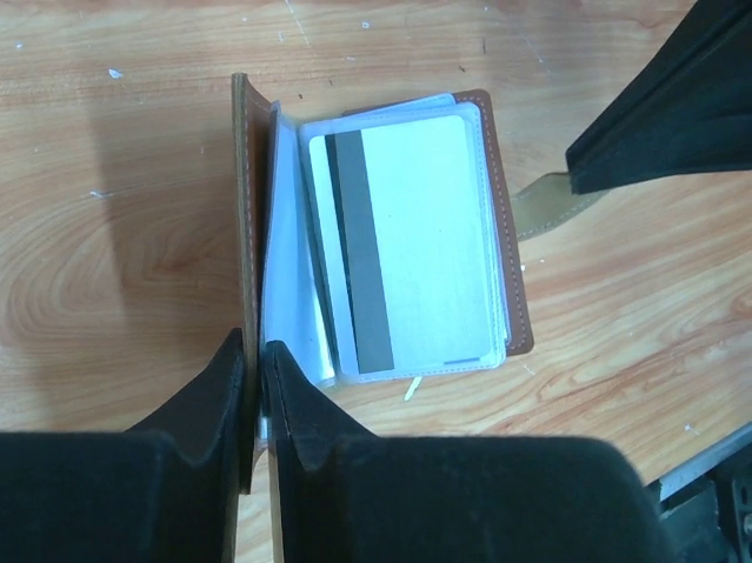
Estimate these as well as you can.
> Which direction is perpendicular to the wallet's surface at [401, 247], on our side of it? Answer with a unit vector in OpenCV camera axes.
[0.17, 0.04, -0.98]
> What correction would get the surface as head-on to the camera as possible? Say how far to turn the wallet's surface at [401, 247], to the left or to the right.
turn it left by 12 degrees
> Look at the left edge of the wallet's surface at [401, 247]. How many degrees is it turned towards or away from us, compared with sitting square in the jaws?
away by 2 degrees
